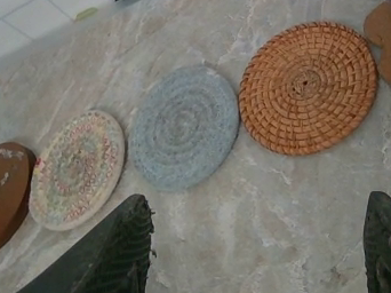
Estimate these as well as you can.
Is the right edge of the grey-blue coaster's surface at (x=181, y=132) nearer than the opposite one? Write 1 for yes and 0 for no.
1
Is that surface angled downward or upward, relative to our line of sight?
Up
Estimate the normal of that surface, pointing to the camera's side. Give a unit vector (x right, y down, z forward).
(-0.55, -0.35, -0.76)
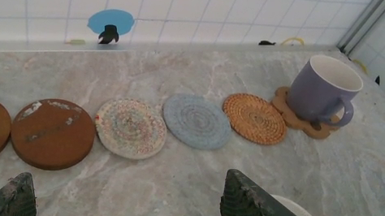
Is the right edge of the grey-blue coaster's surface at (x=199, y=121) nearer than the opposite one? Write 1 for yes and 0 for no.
0
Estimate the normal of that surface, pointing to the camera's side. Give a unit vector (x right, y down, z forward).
(0.33, -0.66, -0.68)
